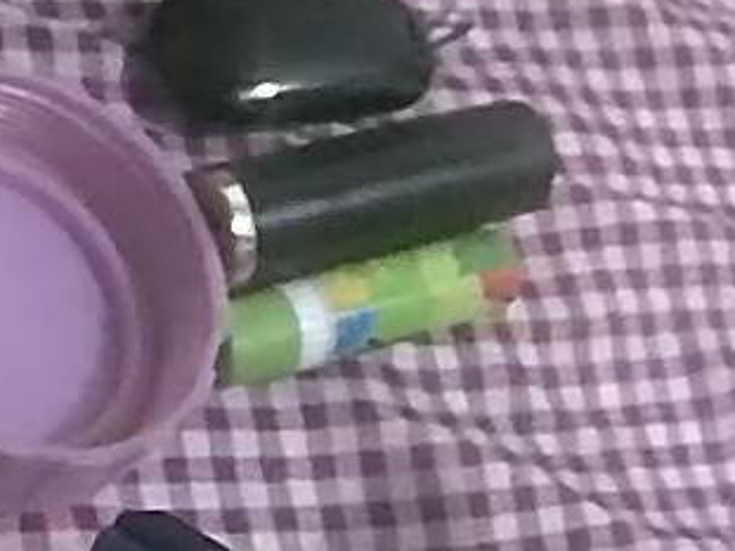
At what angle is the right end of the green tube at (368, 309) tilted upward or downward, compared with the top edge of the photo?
Upward by 16°
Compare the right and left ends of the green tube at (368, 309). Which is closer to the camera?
The left end
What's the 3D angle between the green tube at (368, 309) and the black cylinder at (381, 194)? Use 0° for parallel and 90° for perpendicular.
3°
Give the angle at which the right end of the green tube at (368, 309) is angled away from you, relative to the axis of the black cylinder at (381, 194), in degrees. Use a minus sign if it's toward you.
-3
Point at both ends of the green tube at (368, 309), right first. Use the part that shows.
(521, 264) and (214, 352)
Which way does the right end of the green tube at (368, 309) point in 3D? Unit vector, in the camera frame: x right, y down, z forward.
[0.80, -0.20, 0.57]
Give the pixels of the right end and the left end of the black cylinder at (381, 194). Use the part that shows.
(557, 148) and (203, 238)
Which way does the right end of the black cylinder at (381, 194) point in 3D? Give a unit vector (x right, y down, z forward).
[0.77, -0.20, 0.61]
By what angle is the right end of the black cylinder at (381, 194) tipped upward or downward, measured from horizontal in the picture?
Upward by 14°
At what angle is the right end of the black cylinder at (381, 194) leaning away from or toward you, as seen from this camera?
Away from me by 39°
